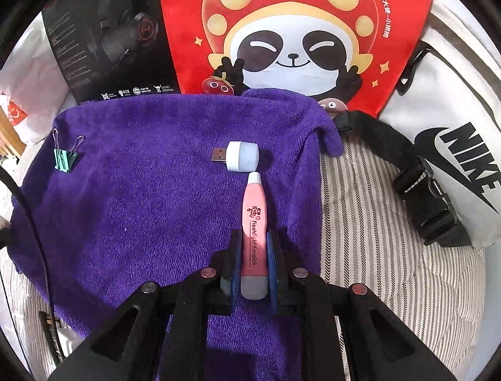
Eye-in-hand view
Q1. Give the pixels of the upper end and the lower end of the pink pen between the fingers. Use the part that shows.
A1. (254,171) and (254,300)

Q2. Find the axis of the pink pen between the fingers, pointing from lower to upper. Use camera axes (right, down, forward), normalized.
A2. x=0.01, y=-0.89, z=0.46

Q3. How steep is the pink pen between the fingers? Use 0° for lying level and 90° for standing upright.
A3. 1°

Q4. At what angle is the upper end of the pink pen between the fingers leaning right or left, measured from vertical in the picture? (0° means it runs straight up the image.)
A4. 0°

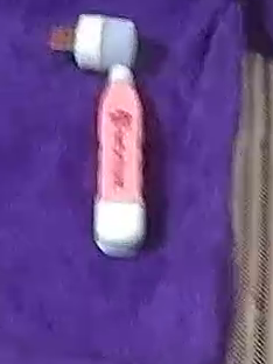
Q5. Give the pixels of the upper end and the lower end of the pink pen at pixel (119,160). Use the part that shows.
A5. (120,64) and (118,256)

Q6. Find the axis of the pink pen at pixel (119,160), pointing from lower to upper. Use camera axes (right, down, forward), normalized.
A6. x=0.00, y=-0.75, z=0.66

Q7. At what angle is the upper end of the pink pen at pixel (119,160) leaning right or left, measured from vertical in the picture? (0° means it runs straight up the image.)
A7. right by 1°

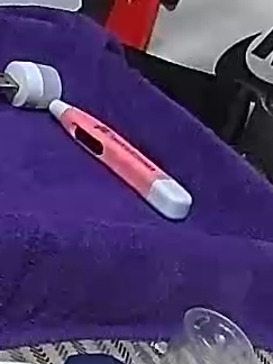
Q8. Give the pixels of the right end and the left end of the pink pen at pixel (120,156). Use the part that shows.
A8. (186,214) and (50,102)

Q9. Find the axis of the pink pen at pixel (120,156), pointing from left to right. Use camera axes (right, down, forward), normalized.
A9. x=0.65, y=0.53, z=-0.55

